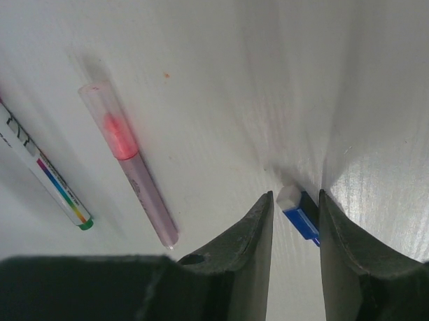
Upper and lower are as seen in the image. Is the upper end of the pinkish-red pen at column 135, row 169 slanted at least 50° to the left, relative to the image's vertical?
no
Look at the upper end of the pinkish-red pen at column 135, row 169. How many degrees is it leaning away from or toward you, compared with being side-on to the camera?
toward me by 36°
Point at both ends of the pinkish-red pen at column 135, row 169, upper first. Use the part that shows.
column 91, row 83 and column 176, row 246
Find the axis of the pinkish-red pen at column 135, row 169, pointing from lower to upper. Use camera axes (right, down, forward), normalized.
x=-0.22, y=-0.77, z=-0.59
